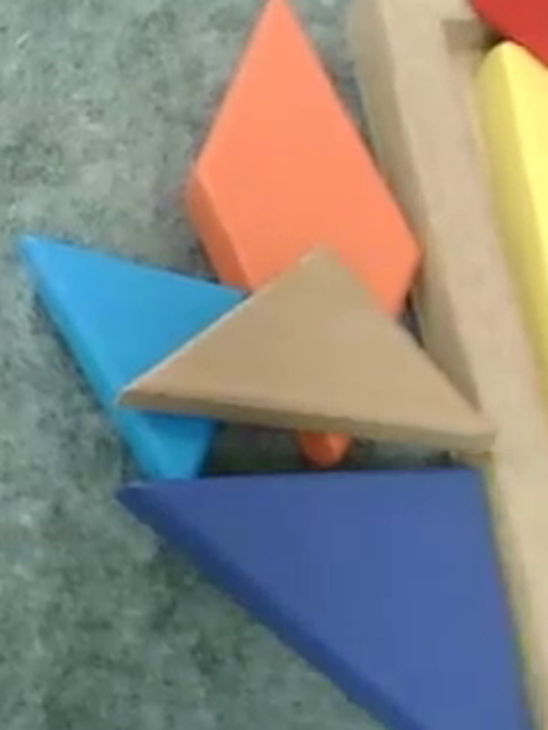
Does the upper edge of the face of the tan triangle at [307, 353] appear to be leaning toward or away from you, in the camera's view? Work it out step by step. Normal (right, down, forward): (0.34, -0.42, -0.84)
Result: Away.
